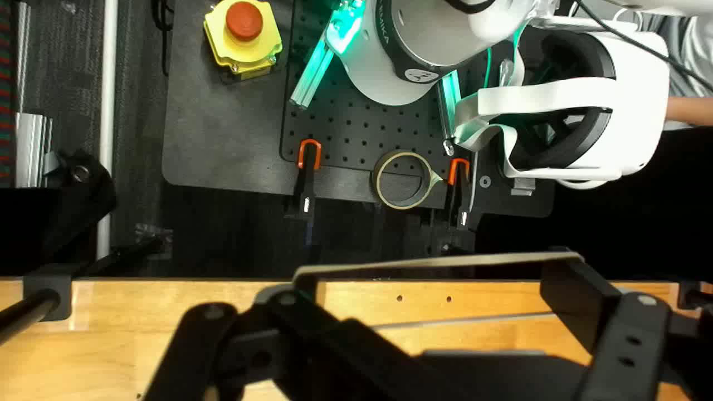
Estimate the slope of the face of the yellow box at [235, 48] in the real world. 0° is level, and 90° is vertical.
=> 4°
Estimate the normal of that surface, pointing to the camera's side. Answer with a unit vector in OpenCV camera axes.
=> [0.20, -0.02, -0.98]
